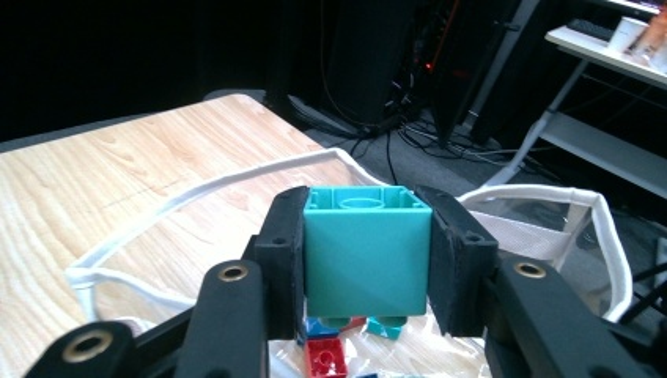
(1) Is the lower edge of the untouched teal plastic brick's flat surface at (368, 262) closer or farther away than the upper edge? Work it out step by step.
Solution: Normal (right, down, forward): (0.00, 0.18, -0.98)
Result: Farther away.
